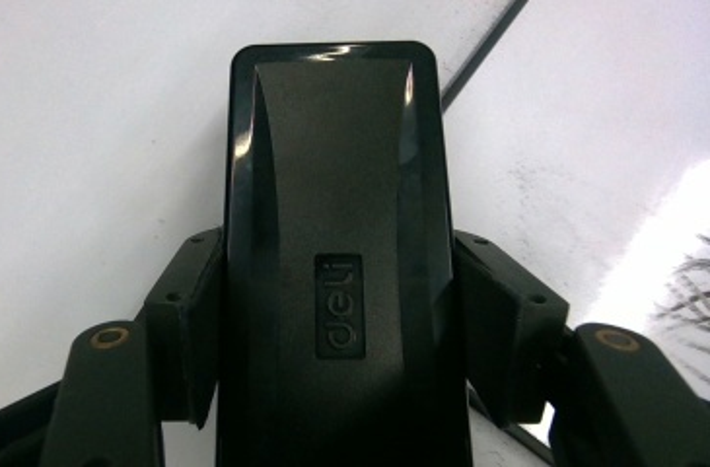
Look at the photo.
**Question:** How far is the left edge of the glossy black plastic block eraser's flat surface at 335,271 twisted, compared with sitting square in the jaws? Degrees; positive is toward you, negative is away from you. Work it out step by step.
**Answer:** Normal (right, down, forward): x=0.12, y=-0.27, z=-0.96
Line between the fingertips: x=0.99, y=0.00, z=0.13
Result: -1

